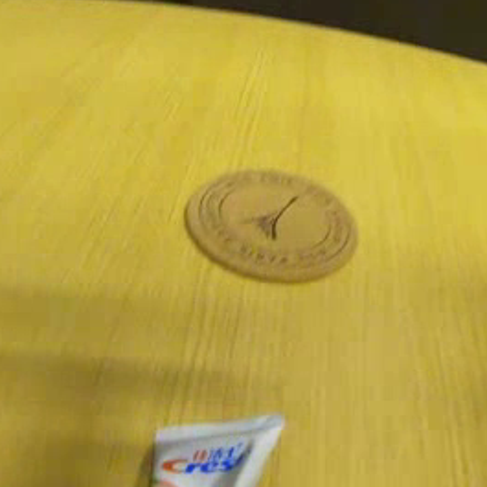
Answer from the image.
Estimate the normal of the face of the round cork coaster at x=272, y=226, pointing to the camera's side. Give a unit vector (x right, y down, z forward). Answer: x=0.16, y=-0.67, z=-0.73
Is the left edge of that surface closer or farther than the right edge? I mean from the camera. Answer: closer
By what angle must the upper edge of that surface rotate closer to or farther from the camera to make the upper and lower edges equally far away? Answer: turn it closer to the camera by 45 degrees
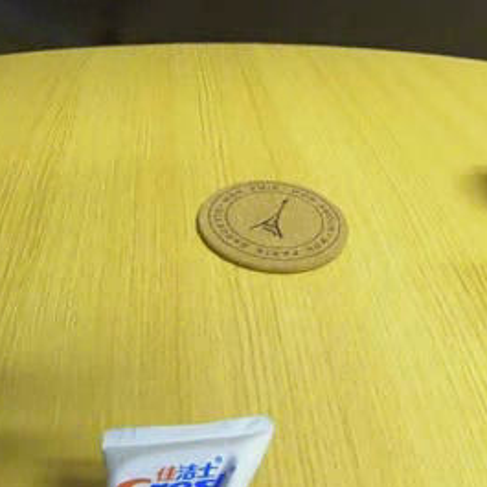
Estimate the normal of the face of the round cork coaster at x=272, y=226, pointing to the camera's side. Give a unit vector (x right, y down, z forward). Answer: x=0.11, y=-0.75, z=-0.66
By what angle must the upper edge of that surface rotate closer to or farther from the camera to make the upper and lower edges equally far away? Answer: turn it closer to the camera by 51 degrees
